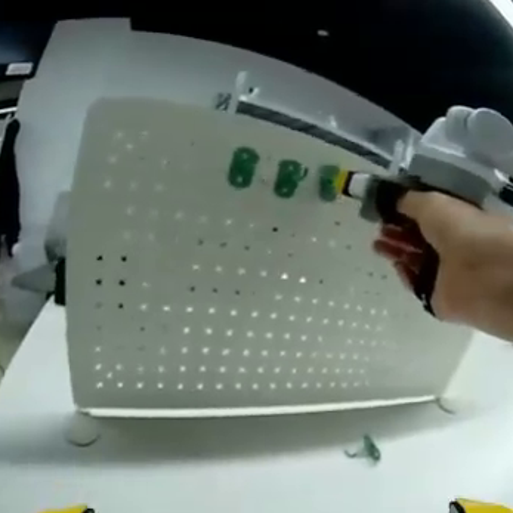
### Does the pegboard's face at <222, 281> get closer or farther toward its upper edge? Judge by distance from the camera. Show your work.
Normal (right, down, forward): [0.31, 0.23, -0.92]
Result: closer

